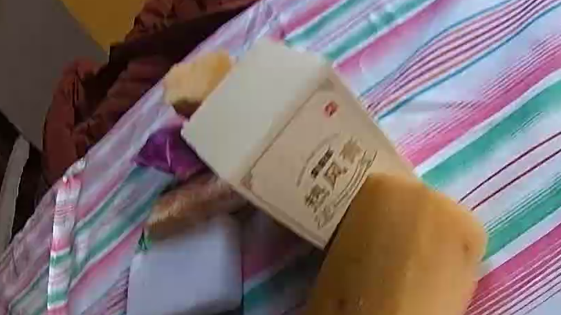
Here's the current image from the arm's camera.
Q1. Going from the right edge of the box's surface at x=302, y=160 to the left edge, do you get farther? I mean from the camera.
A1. No

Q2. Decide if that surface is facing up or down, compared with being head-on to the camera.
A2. Down

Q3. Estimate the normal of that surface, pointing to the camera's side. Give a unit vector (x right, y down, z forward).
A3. x=0.49, y=0.34, z=-0.80

